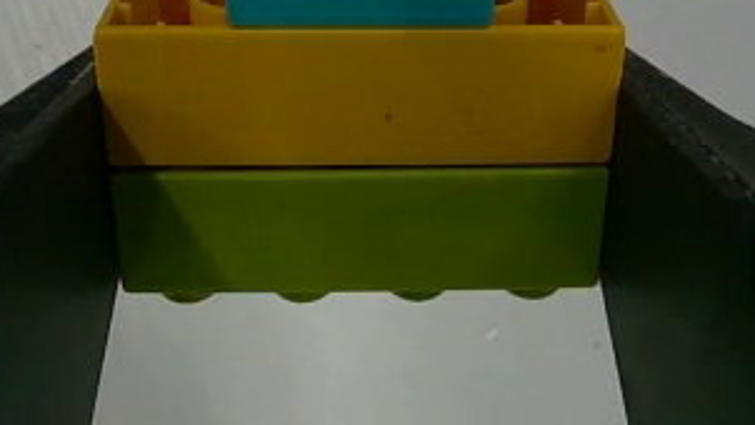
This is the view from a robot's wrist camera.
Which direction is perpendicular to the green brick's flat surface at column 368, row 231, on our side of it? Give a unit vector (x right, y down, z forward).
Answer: x=0.04, y=0.63, z=-0.77
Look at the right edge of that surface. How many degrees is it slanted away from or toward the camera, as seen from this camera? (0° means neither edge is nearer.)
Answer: away from the camera by 2°
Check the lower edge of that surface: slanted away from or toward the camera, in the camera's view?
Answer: away from the camera
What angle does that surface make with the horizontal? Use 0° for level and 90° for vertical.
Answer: 48°
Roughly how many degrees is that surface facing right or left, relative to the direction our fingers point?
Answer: right by 2°
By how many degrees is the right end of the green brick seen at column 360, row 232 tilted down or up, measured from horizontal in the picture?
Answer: 0°
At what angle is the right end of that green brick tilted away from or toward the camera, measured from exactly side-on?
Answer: away from the camera by 2°
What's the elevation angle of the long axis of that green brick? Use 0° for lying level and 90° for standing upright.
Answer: 9°
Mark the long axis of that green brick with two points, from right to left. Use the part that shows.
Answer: column 610, row 231 and column 110, row 231
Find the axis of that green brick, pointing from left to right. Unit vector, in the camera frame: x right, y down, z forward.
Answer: x=1.00, y=0.00, z=0.05
